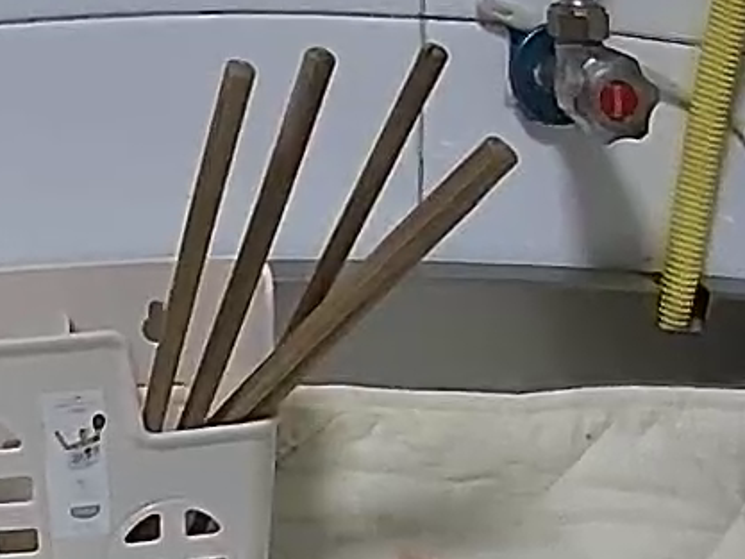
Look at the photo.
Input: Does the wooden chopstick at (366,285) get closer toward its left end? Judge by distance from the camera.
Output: no
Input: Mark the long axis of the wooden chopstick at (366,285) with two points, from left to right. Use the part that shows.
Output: (224,426) and (507,145)
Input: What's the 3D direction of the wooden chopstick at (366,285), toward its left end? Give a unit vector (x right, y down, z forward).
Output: [-0.60, 0.60, 0.53]
